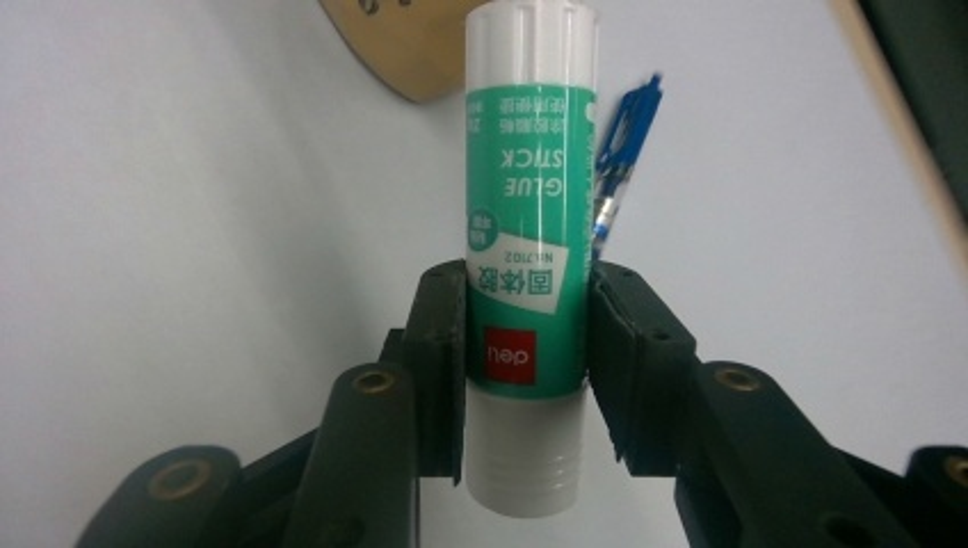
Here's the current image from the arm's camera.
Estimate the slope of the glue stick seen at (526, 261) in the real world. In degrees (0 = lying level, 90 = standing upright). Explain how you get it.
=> Ends: lower (517, 517); upper (536, 0)
Axis, upper to lower (right, down, forward): [-0.02, 0.98, 0.20]
Up: [0.44, -0.17, -0.88]
Result: 21°
